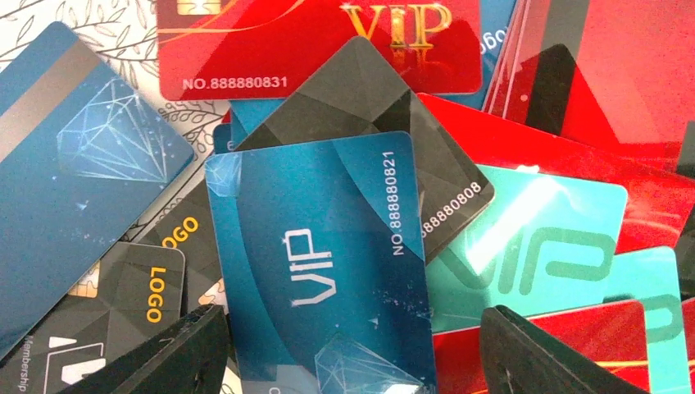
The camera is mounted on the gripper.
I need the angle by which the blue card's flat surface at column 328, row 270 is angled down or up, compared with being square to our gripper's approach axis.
19° up
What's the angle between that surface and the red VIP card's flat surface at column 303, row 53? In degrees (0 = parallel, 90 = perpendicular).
8°
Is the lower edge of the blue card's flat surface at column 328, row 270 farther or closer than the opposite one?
farther
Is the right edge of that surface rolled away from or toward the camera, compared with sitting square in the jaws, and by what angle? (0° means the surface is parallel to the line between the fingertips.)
2° toward the camera
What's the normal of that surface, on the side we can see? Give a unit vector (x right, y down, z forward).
[-0.06, 0.10, -0.99]
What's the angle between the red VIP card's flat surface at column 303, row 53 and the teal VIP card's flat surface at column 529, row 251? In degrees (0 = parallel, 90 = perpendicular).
5°
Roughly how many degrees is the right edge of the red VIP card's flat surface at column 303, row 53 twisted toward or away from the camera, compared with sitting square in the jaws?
4° away from the camera
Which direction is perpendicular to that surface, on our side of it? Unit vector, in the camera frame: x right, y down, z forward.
[0.05, 0.02, -1.00]
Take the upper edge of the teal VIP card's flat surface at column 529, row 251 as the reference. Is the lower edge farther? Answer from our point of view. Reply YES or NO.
YES
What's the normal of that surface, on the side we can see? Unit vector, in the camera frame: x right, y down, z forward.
[0.03, 0.10, -0.99]
